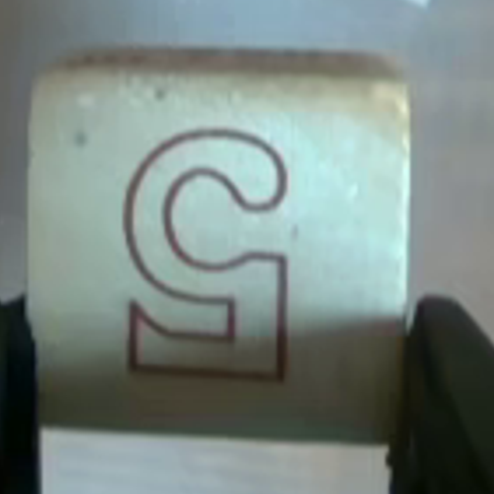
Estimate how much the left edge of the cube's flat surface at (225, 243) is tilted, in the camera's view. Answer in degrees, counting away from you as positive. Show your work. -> Normal (right, down, forward): (0.00, 0.23, -0.97)
Result: 1
